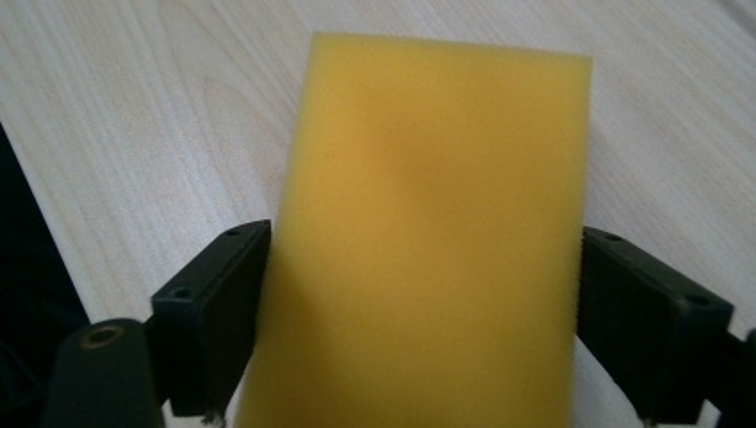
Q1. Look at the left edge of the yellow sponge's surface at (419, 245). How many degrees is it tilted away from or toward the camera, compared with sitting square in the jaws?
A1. 4° away

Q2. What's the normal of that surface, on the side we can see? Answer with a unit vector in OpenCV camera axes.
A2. (-0.07, -0.18, -0.98)

